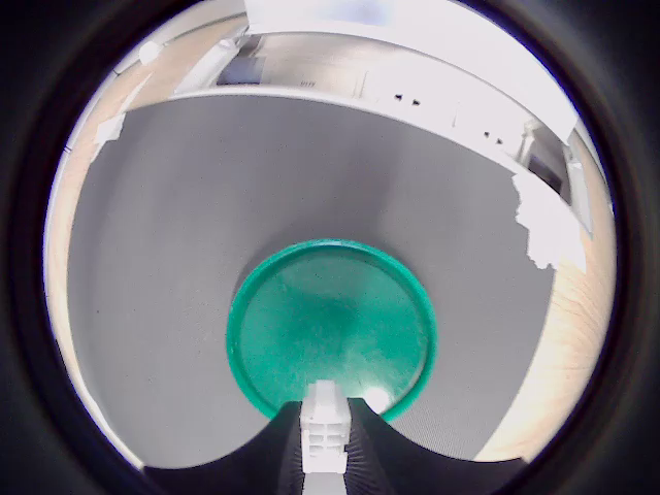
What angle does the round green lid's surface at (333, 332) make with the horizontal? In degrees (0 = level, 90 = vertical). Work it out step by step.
Normal (right, down, forward): x=-0.09, y=-0.14, z=-0.99
Up: x=-0.08, y=-0.13, z=-0.99
Result: 1°
